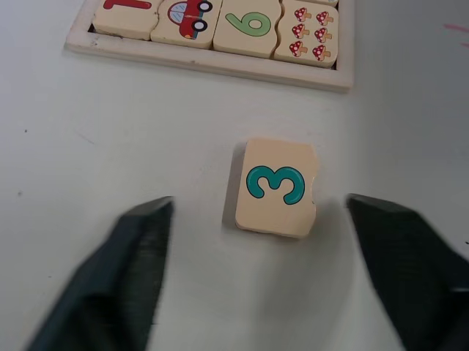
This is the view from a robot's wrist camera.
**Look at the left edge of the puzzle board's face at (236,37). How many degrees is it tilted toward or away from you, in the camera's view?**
toward by 6°

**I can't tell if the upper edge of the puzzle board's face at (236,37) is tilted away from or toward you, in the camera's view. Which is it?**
away

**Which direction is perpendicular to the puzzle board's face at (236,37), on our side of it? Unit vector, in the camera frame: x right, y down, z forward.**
x=0.07, y=-0.29, z=-0.95

